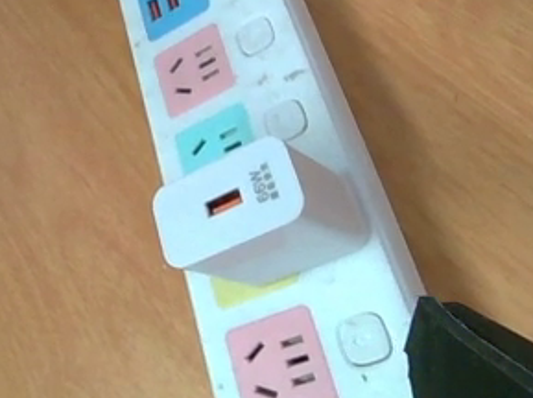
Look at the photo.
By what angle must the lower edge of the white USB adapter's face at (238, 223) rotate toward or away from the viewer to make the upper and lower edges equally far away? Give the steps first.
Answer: Normal (right, down, forward): x=-0.44, y=-0.21, z=-0.87
Result: turn it away from the viewer by 12 degrees
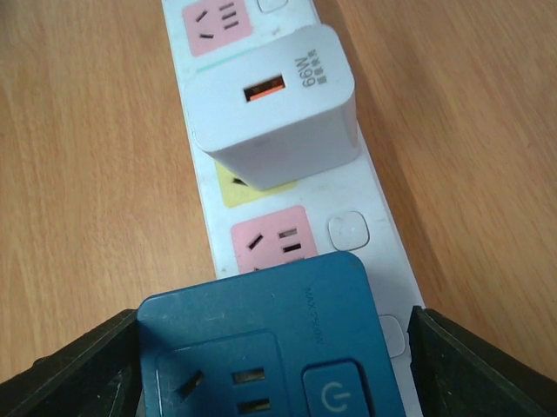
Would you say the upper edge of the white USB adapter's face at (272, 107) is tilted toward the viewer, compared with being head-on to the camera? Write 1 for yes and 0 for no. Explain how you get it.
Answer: Normal (right, down, forward): x=-0.24, y=-0.17, z=-0.95
Result: 0
